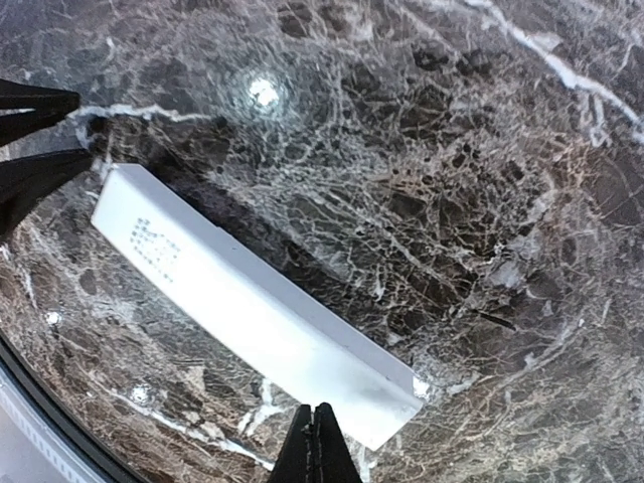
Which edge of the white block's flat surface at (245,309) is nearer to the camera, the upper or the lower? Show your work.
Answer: Normal (right, down, forward): x=-0.21, y=0.13, z=-0.97
Result: upper
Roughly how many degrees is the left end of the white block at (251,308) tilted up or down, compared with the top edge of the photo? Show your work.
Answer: Ends: left (102,182); right (412,420)
Result: up by 38 degrees
